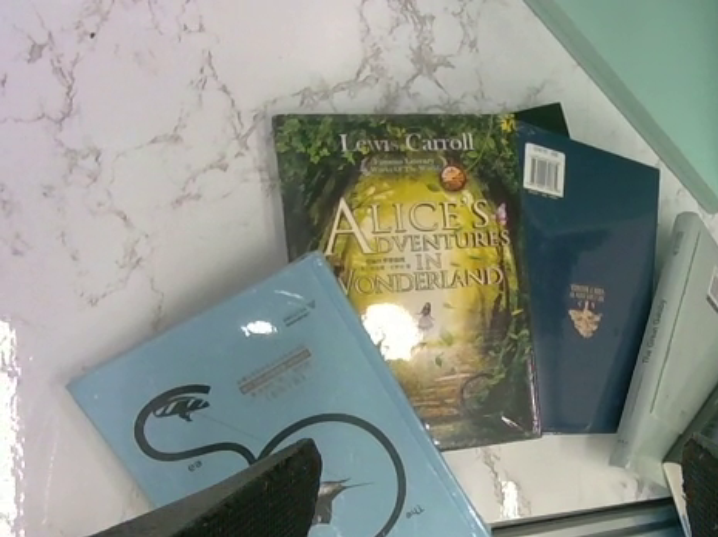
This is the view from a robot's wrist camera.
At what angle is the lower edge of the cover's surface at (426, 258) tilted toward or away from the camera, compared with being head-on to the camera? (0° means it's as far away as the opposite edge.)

8 degrees toward

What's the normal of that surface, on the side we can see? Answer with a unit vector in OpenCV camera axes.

[0.05, -0.12, -0.99]

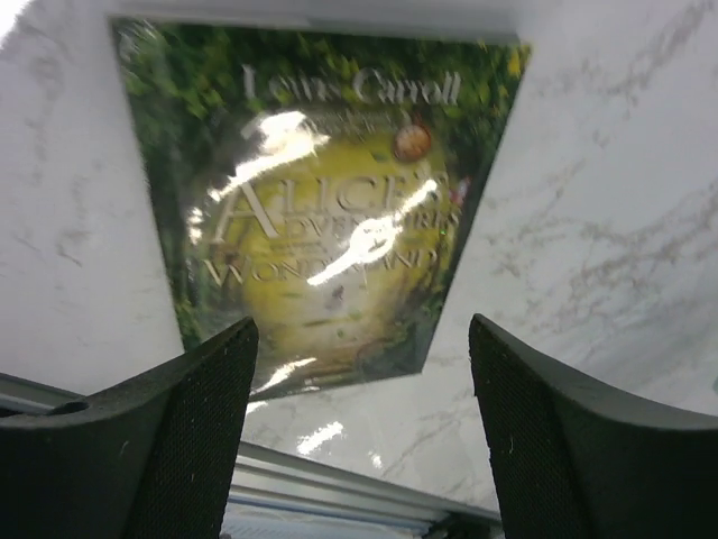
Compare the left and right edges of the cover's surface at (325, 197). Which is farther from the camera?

right

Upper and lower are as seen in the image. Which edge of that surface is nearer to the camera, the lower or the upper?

upper

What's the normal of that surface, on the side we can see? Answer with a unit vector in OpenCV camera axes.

[0.27, 0.64, -0.72]

